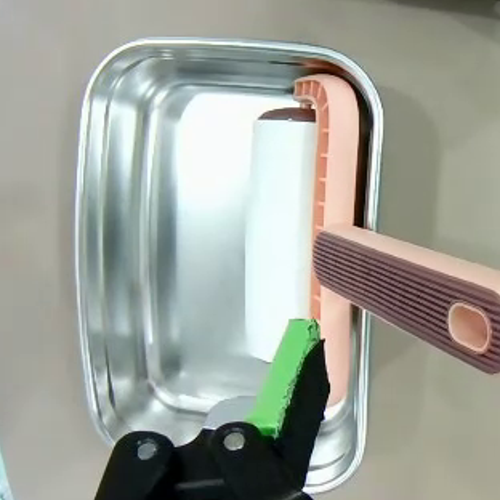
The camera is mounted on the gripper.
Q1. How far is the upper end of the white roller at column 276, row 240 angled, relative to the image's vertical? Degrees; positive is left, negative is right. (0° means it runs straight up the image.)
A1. -4

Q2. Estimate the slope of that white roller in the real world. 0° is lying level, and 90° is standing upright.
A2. 2 degrees

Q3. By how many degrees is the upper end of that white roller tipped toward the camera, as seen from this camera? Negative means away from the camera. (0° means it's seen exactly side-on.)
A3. 11

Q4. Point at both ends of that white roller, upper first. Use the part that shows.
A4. column 288, row 119 and column 270, row 361

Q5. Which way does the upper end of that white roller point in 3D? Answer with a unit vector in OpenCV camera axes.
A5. [0.07, -0.98, -0.20]

